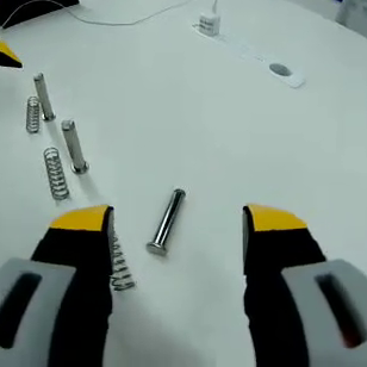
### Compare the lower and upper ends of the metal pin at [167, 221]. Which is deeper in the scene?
Upper.

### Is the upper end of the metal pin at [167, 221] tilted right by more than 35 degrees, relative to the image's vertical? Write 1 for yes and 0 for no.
0

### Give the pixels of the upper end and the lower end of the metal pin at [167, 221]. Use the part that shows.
[180, 189] and [154, 253]

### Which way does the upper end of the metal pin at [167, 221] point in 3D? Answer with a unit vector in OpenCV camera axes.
[0.28, -0.75, 0.60]

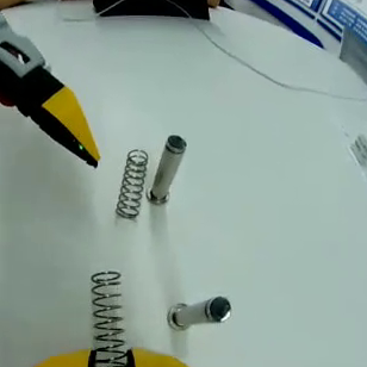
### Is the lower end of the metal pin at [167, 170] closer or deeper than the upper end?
Deeper.

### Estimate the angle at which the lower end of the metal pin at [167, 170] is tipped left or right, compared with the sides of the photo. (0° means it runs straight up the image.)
20 degrees left.

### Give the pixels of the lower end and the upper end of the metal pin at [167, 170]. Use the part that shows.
[154, 204] and [178, 136]

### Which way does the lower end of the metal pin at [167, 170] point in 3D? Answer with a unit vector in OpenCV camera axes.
[-0.27, 0.54, 0.80]

